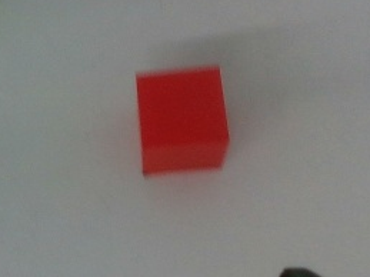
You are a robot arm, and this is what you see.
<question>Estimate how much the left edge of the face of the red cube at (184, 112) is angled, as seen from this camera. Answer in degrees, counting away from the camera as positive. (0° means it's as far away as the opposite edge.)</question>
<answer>-2</answer>
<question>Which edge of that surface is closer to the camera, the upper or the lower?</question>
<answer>lower</answer>
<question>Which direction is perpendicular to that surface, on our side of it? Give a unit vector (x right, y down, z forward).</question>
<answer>[0.04, -0.34, -0.94]</answer>
